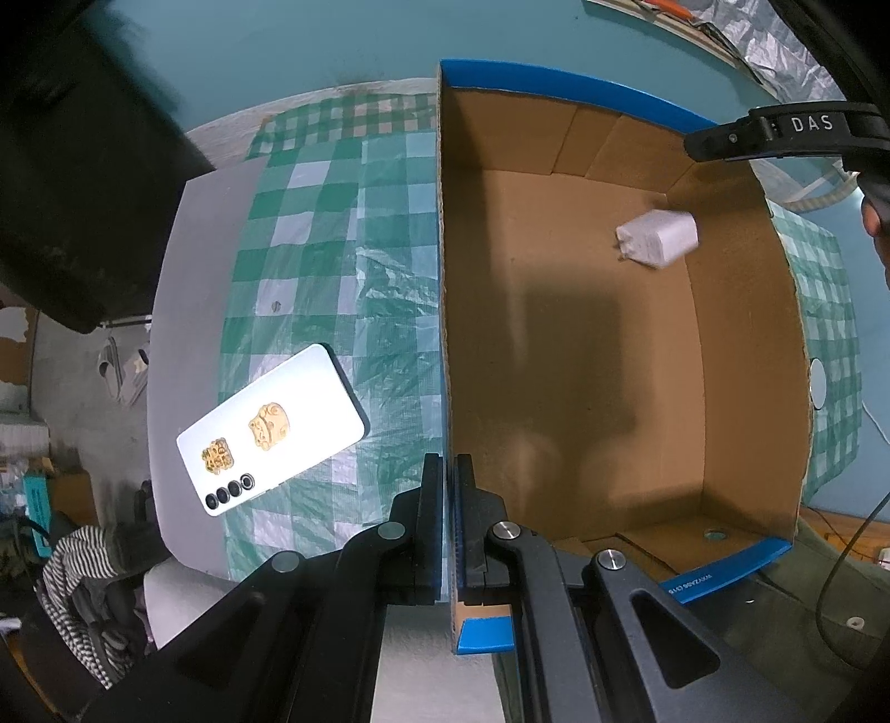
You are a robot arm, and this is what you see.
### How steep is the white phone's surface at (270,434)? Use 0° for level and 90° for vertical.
1°

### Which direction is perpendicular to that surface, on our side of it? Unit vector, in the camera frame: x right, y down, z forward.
[0.02, -0.15, -0.99]

